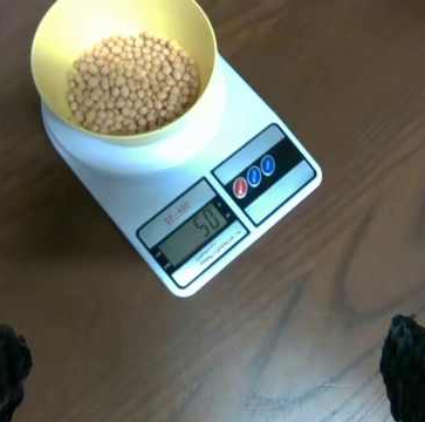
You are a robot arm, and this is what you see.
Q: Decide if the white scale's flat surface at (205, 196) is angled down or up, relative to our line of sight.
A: up
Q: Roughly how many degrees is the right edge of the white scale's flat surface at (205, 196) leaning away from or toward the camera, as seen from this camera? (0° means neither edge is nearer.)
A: 7° away
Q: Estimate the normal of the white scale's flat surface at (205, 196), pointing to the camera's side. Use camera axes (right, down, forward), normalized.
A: x=0.14, y=-0.16, z=-0.98
